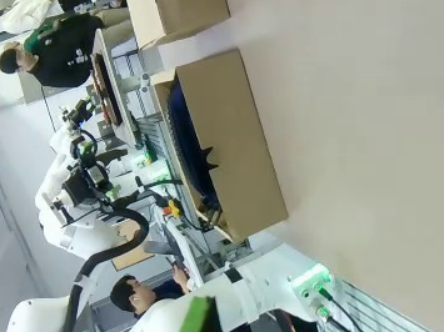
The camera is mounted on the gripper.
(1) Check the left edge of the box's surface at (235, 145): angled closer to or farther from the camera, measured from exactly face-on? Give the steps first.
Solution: Normal (right, down, forward): x=0.31, y=0.13, z=-0.94
Result: Closer
